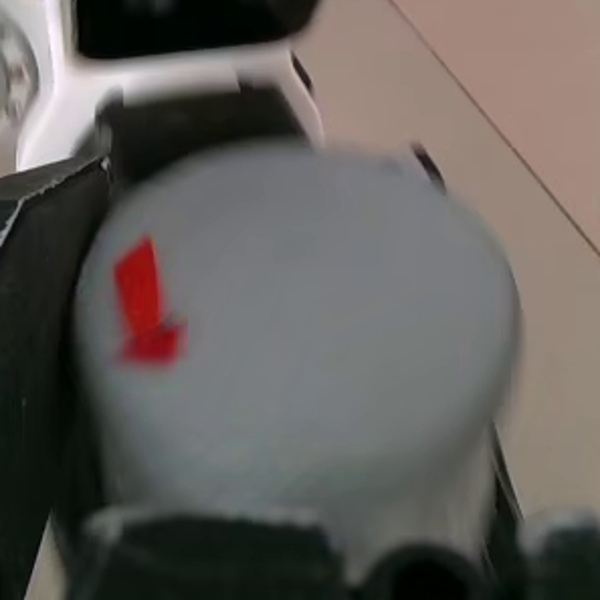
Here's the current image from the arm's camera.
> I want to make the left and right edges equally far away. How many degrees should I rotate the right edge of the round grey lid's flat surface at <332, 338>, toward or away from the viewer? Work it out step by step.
Normal (right, down, forward): [-0.01, -0.63, -0.78]
Result: Turn it 2° toward the viewer
